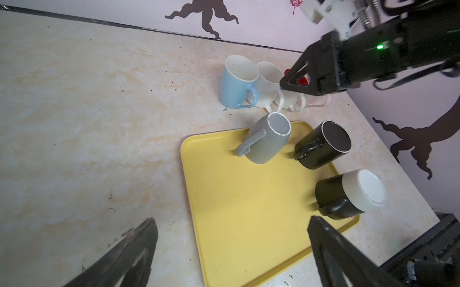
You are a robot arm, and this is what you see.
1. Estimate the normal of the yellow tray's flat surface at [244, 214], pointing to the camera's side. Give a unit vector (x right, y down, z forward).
x=0.29, y=-0.47, z=-0.83
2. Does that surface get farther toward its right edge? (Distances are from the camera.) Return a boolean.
True
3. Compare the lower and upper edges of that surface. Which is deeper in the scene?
Upper.
